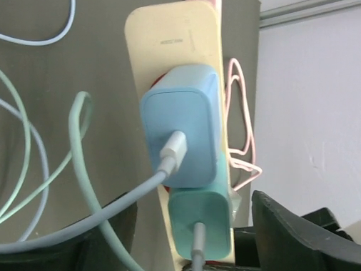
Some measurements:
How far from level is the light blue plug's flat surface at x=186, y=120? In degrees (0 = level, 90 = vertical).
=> 65°
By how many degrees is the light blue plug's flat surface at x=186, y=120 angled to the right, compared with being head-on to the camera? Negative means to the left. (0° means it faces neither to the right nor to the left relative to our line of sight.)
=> -8
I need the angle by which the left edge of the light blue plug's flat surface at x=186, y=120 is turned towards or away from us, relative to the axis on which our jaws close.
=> Away by 6°
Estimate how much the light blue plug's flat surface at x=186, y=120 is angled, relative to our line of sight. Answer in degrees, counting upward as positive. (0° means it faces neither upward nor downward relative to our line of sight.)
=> -10
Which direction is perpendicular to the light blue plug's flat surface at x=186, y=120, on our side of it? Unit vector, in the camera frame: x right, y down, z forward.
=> [-0.16, 0.22, -0.96]
